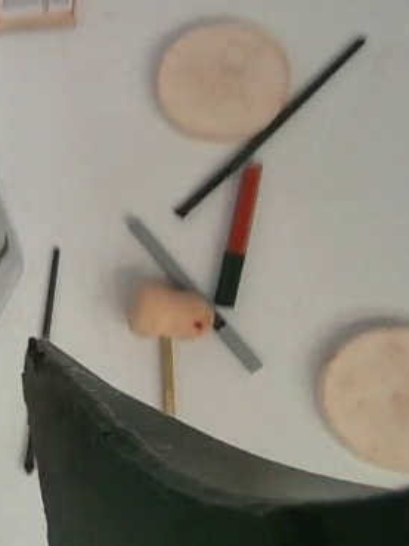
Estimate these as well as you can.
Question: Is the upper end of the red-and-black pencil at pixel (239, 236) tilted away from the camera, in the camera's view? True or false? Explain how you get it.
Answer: Ends: upper (255, 164); lower (224, 306)
Axis, lower to upper (right, down, forward): (0.19, -0.96, 0.20)
Result: true

